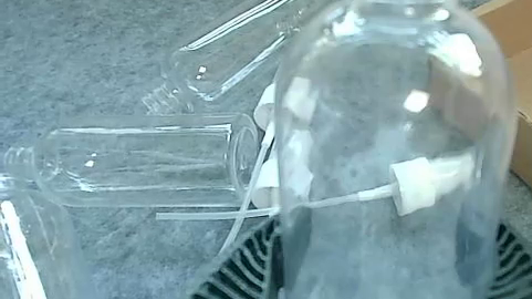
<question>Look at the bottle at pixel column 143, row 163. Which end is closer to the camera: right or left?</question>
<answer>The right end.</answer>
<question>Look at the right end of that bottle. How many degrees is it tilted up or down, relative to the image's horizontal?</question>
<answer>Up by 2°.</answer>
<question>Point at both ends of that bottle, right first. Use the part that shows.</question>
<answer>column 258, row 158 and column 6, row 167</answer>
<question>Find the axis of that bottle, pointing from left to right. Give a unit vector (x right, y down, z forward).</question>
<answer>x=0.96, y=-0.03, z=-0.28</answer>
